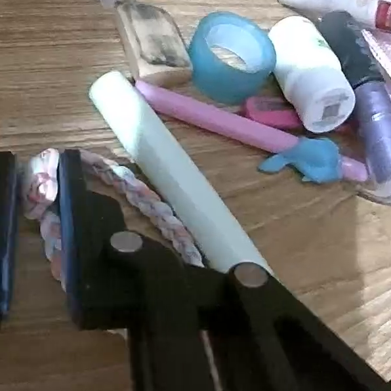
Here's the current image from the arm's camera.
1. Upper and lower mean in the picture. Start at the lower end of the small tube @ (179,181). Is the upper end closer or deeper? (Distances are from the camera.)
Deeper
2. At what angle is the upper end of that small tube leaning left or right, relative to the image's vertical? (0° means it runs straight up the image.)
38° left
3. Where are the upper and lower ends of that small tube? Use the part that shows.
(97,78) and (256,283)
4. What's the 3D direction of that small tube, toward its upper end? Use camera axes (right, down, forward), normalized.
[-0.61, -0.78, 0.15]
